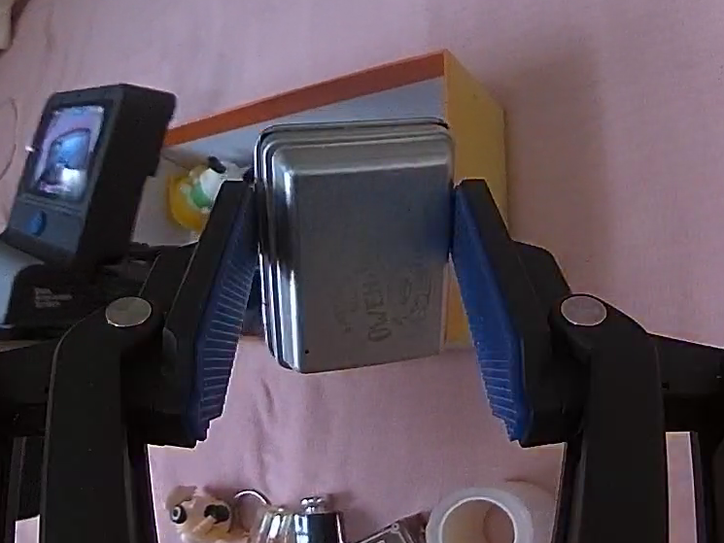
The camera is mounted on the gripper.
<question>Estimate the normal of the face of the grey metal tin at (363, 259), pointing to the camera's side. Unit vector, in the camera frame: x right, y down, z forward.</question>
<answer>[0.14, 0.44, -0.88]</answer>
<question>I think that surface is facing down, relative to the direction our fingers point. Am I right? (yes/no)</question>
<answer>No.</answer>
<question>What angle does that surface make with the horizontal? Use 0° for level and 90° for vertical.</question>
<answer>57 deg.</answer>
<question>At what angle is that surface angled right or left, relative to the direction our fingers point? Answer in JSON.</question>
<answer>{"direction": "right", "degrees": 7}</answer>
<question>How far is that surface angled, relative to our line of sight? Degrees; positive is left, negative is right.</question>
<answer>-9</answer>
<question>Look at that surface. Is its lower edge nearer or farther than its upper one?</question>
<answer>Farther.</answer>
